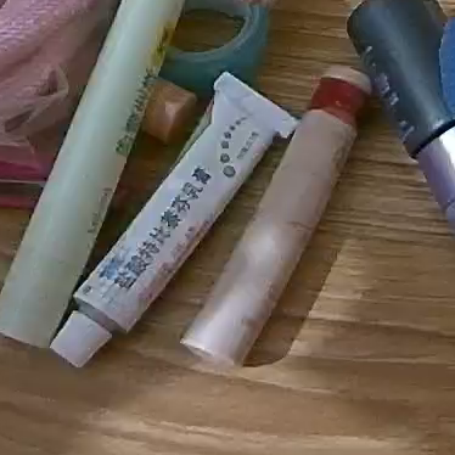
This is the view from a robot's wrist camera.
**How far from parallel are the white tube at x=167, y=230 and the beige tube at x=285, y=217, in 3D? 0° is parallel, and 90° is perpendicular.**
7 degrees

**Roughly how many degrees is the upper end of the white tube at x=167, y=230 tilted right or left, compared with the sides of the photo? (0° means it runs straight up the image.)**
37 degrees right

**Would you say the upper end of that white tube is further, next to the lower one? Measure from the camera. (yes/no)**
Yes

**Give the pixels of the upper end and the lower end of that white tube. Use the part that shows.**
x=264, y=94 and x=63, y=357

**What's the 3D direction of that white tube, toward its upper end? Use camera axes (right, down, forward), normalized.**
(0.51, -0.79, 0.33)

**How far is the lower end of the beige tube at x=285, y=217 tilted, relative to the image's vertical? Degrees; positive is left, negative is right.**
25

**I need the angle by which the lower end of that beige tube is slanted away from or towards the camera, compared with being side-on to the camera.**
21 degrees towards the camera

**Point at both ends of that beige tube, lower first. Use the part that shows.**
x=211, y=361 and x=350, y=67

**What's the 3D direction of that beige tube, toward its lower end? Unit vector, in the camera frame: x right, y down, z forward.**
(-0.41, 0.86, -0.30)

